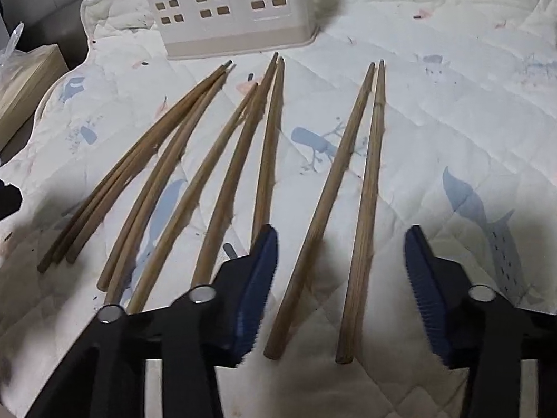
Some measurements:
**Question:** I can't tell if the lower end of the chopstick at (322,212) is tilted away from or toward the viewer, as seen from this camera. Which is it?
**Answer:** toward the viewer

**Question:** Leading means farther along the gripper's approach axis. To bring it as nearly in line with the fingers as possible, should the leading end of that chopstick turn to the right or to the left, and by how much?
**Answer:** turn it 17° to the left

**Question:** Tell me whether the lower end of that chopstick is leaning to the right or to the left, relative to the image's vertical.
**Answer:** to the left

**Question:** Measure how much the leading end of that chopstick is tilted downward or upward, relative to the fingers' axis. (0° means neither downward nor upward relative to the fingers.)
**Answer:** 32° upward

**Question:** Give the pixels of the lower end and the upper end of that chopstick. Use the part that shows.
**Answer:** (270,358) and (374,63)

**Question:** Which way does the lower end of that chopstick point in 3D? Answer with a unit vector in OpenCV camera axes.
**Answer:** x=-0.36, y=0.80, z=-0.48

